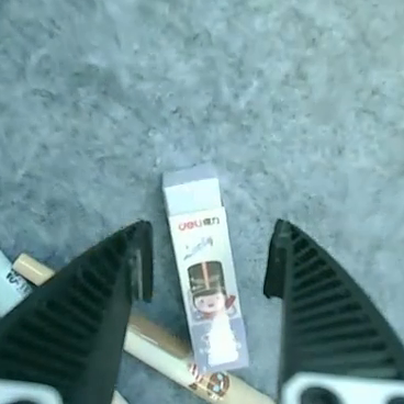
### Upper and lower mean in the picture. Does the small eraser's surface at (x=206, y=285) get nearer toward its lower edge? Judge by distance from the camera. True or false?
False

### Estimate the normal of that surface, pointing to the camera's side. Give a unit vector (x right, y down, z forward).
(0.12, 0.37, -0.92)

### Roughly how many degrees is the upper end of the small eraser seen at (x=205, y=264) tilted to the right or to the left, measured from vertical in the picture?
12° left

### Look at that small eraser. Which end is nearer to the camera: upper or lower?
Upper

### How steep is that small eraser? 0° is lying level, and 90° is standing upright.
2°

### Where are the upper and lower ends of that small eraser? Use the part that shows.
(x=184, y=169) and (x=227, y=370)

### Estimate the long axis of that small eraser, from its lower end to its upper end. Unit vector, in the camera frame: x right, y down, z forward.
(-0.19, -0.91, -0.38)

